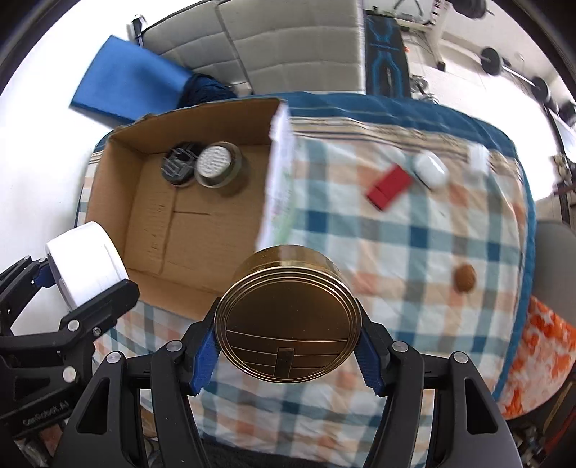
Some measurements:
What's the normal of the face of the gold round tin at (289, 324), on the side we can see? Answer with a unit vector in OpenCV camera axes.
x=-0.02, y=0.17, z=-0.98

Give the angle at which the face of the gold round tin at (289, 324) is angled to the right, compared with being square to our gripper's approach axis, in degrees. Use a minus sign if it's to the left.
-2

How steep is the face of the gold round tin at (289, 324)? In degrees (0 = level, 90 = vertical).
19 degrees

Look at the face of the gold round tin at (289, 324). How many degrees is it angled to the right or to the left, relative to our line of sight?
to the left by 1 degree

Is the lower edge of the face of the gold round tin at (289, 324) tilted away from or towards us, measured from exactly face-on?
away from us

